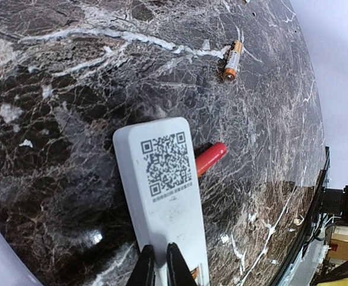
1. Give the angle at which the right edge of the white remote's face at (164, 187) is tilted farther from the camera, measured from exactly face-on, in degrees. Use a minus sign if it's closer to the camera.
37
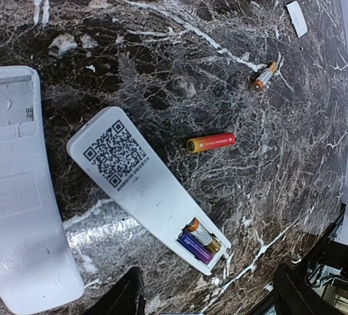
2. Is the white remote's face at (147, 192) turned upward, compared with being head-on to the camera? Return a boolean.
false
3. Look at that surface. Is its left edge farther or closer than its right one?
closer
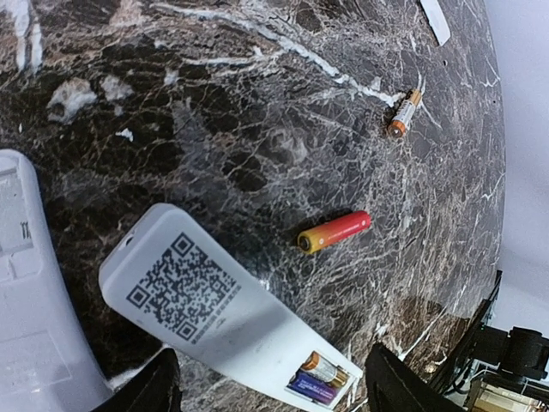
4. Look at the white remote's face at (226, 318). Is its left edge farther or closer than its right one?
closer
